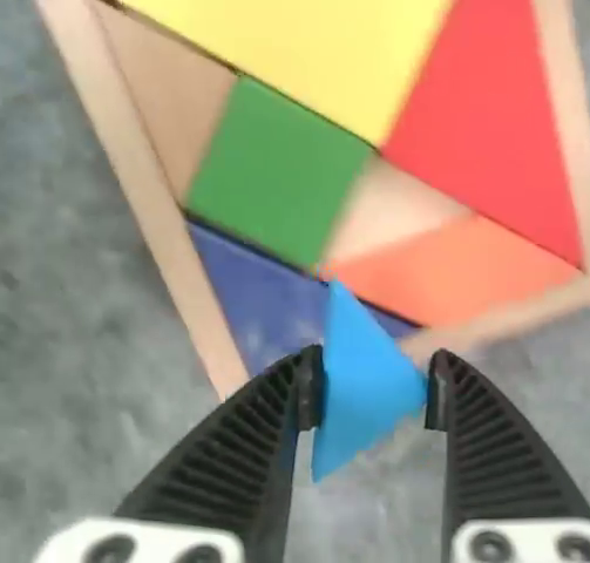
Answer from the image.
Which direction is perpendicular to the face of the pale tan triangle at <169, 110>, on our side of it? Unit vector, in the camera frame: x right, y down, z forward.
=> x=0.08, y=0.28, z=-0.96
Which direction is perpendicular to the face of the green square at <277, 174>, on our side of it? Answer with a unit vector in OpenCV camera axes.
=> x=0.01, y=0.27, z=-0.96
